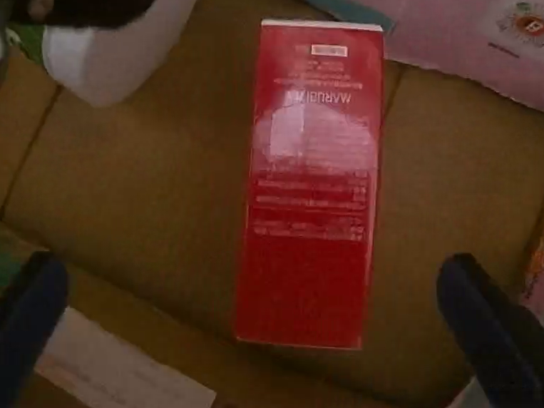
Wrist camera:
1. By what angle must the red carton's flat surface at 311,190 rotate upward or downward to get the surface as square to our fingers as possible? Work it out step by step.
Normal (right, down, forward): (-0.09, 0.02, -1.00)
Fingers: (-0.05, -0.41, 0.91)
Result: Turn it 23 degrees down
